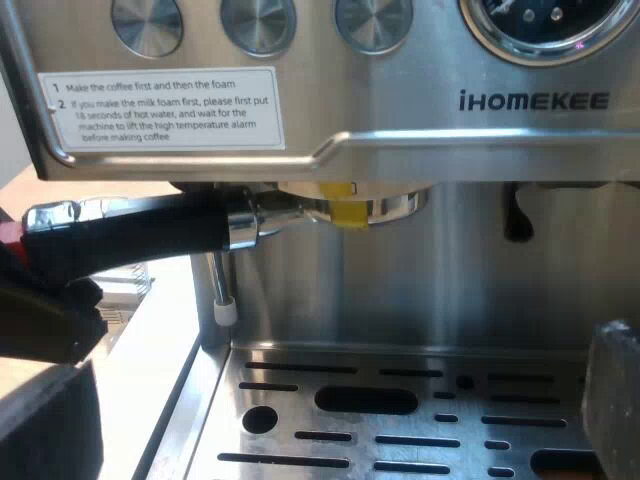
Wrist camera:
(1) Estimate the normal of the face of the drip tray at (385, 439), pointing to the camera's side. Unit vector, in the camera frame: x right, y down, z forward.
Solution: (-0.07, -0.84, -0.54)
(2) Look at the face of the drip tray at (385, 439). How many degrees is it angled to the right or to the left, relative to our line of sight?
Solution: 0 degrees
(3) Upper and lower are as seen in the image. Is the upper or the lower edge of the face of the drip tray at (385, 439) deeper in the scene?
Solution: Upper
